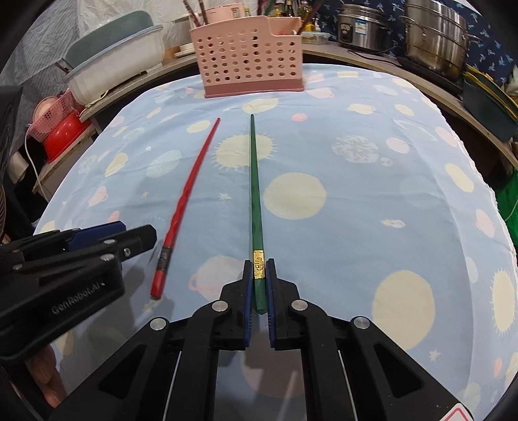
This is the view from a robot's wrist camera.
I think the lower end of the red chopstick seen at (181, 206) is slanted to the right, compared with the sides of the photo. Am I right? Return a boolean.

False

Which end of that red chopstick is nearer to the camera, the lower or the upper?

Lower

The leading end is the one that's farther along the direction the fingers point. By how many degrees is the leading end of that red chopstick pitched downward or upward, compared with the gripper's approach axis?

40 degrees up

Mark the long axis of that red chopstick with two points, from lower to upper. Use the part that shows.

(155, 299) and (219, 118)

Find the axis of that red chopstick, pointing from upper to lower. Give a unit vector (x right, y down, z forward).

(-0.06, 0.79, -0.61)

